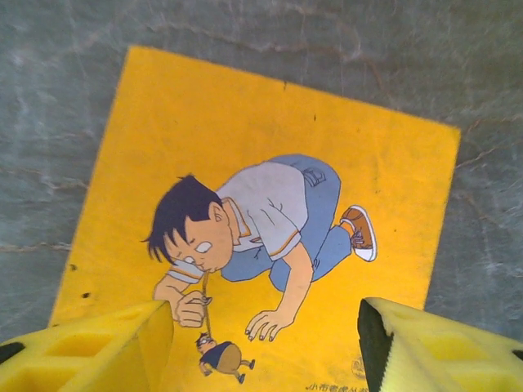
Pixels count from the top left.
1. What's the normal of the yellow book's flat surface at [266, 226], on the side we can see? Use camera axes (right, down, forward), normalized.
x=0.05, y=-0.05, z=-1.00
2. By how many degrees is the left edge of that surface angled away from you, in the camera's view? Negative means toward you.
-4
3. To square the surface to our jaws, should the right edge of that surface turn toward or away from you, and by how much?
turn it toward me by 3°
